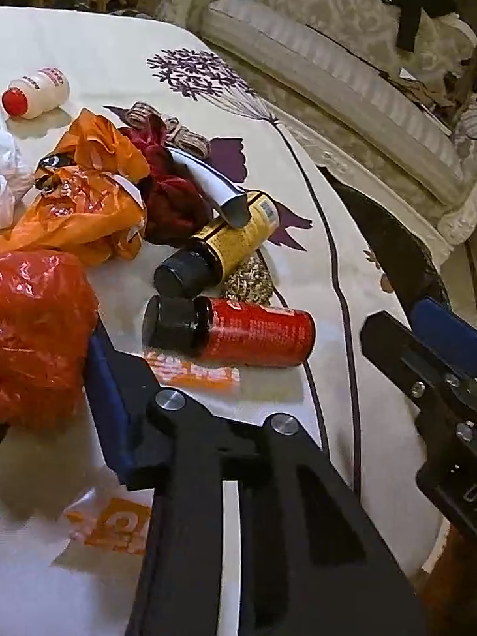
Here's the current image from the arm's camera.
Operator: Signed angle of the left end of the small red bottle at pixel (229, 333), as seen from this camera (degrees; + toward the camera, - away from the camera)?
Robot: 26
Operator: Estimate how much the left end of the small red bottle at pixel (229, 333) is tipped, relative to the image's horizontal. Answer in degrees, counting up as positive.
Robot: 8
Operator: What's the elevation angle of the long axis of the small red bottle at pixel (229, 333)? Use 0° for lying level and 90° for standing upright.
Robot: 3 deg
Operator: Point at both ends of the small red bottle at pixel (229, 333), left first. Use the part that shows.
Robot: (143, 320) and (314, 343)
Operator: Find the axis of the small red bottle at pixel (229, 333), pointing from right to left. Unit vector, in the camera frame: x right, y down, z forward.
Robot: x=-0.89, y=-0.15, z=-0.43
